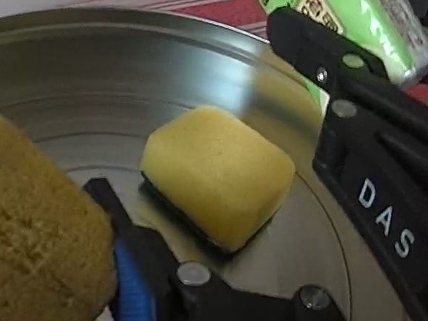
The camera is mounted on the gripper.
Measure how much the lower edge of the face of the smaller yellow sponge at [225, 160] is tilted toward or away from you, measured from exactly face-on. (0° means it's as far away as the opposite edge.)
41° toward
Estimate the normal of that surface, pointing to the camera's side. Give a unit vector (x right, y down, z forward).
[0.21, -0.64, -0.74]
